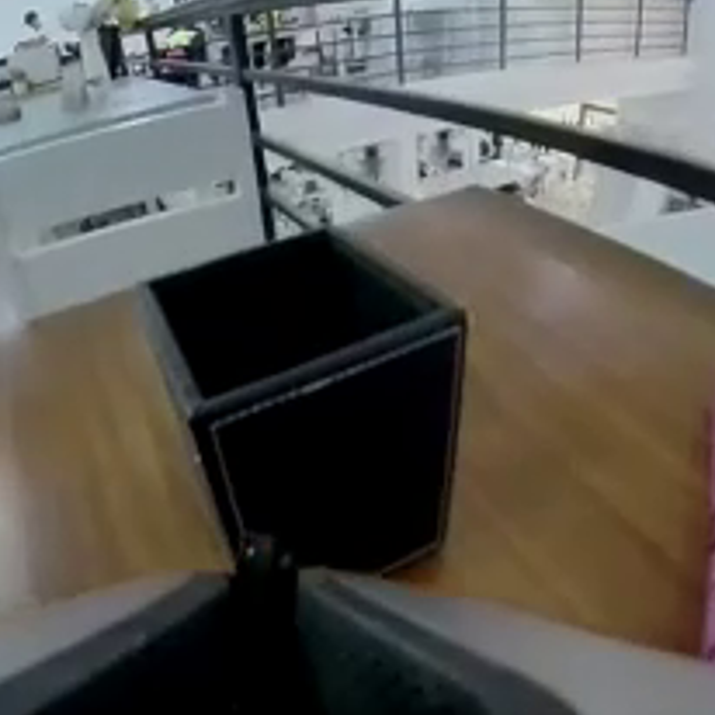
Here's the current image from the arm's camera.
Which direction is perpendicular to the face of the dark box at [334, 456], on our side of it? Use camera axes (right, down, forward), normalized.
x=0.50, y=0.50, z=-0.71
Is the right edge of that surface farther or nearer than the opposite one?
Farther
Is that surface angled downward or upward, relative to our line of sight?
Downward
